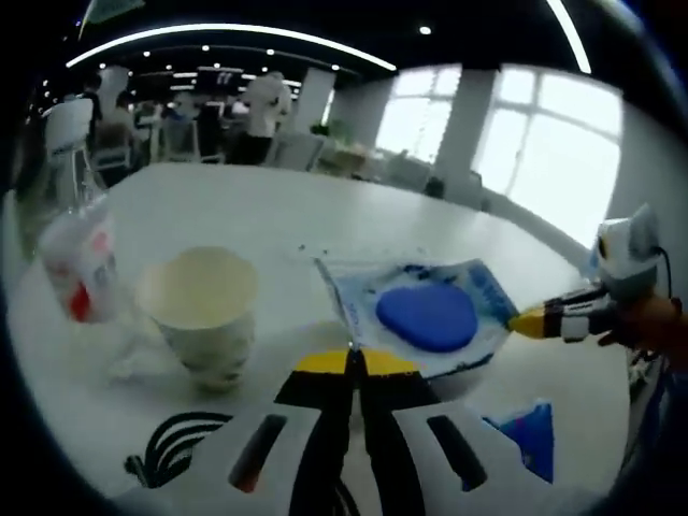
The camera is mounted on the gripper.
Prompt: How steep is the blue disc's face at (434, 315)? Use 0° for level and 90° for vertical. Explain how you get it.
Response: Normal (right, down, forward): (0.24, -0.79, -0.56)
Up: (0.24, -0.84, -0.48)
Result: 5 degrees

